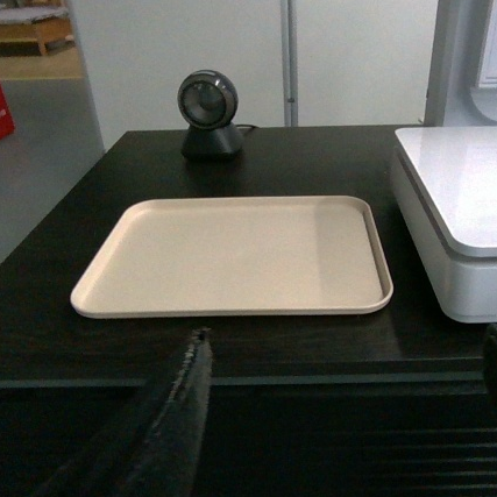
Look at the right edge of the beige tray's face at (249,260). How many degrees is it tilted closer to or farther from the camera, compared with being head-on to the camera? Closer by 9 degrees.
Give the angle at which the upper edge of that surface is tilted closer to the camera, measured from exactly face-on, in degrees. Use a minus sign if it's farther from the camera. -56
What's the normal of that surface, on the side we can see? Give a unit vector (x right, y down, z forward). x=-0.09, y=-0.84, z=-0.54
